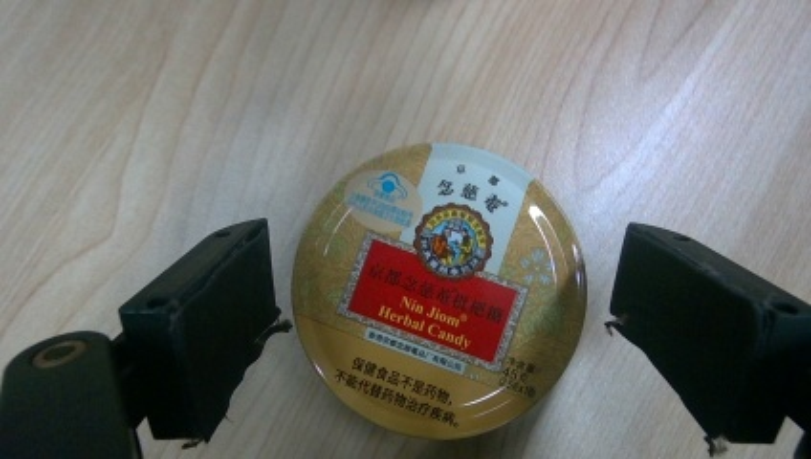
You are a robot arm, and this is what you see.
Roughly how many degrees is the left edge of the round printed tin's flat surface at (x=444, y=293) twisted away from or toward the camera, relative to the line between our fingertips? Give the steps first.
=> Normal (right, down, forward): (-0.03, -0.06, -1.00)
Line between the fingertips: (1.00, 0.00, 0.00)
Result: 2 degrees away
